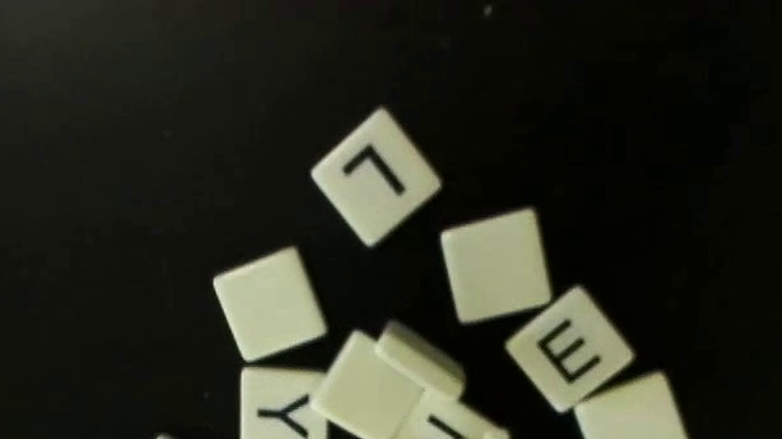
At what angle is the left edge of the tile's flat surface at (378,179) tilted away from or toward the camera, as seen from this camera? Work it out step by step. Normal (right, down, forward): x=-0.08, y=0.03, z=-1.00
Result: 5 deg away
